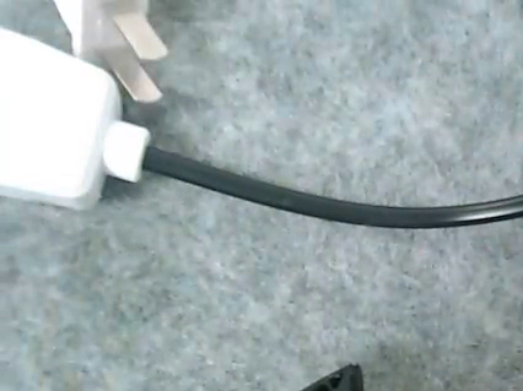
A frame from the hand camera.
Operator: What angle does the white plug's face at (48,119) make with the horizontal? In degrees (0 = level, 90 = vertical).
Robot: 7 degrees
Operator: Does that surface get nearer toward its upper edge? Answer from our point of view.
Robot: nope
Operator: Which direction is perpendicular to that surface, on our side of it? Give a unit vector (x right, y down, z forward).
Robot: (0.07, -0.20, -0.98)
